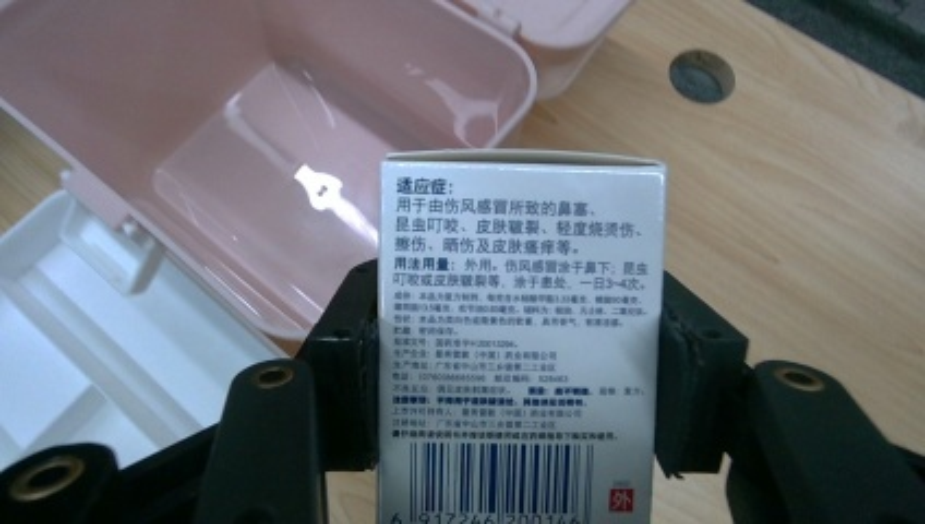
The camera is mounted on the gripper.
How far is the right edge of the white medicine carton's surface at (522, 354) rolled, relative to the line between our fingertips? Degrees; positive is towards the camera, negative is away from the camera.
1
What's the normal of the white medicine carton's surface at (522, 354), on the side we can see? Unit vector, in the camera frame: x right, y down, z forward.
x=-0.01, y=0.00, z=-1.00
